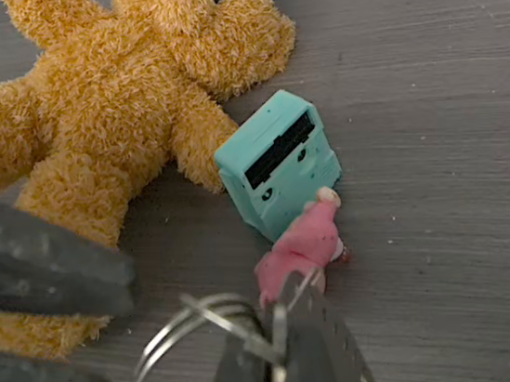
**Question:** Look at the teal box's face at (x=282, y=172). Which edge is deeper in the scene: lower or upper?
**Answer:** lower

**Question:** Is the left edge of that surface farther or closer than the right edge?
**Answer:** closer

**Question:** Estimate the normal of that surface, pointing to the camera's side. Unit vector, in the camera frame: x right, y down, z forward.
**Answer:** (0.55, 0.37, -0.75)

